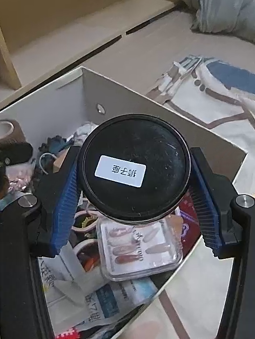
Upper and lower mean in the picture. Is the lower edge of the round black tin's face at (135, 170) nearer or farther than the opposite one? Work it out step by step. Normal (right, down, forward): x=-0.06, y=-0.32, z=-0.94
Result: nearer
